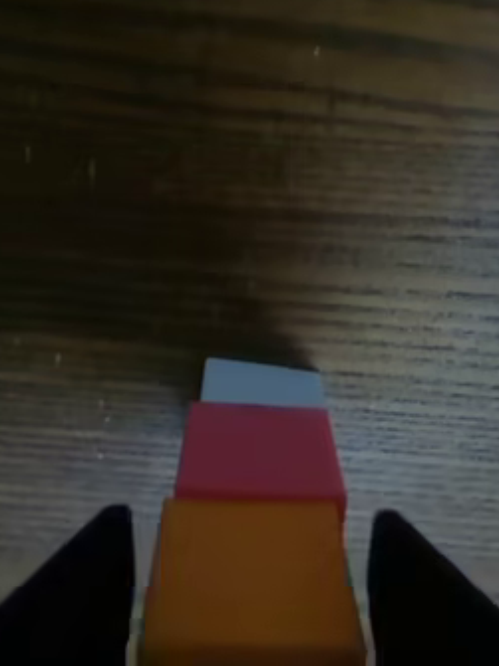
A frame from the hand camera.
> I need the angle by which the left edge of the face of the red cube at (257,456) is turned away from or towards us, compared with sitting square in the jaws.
towards us by 3 degrees
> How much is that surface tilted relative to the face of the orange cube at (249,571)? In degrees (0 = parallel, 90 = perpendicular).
2 degrees
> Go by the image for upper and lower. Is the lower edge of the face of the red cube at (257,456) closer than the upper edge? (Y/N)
Y
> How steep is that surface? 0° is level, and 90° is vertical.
89 degrees
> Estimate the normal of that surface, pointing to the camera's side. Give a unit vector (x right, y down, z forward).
[0.05, -0.93, -0.37]
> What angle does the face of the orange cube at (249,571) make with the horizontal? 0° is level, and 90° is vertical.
87 degrees
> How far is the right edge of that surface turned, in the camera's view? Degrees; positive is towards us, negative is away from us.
-4
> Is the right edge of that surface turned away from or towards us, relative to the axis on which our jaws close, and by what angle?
away from us by 3 degrees
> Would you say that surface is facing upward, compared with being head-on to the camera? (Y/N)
Y
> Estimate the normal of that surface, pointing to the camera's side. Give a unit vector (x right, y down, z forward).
[0.04, -0.91, -0.40]
